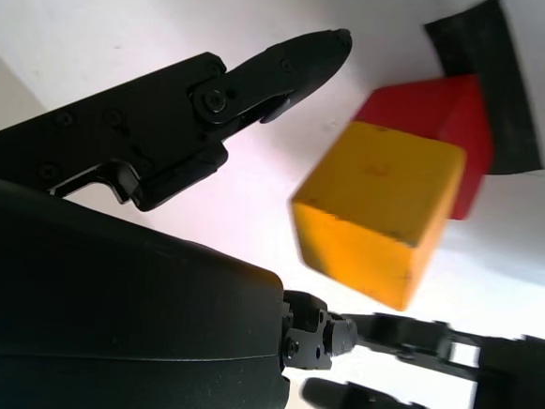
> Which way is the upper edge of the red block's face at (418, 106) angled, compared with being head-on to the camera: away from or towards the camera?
Away
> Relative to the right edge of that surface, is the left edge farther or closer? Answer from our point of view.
Farther
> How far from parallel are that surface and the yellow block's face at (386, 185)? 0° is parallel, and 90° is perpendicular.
20°
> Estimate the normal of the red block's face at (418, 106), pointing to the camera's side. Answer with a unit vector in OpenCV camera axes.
x=-0.48, y=-0.72, z=-0.50
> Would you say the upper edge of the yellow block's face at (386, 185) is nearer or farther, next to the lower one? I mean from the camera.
Farther
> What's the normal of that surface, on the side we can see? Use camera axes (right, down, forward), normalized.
x=-0.26, y=-0.62, z=-0.74
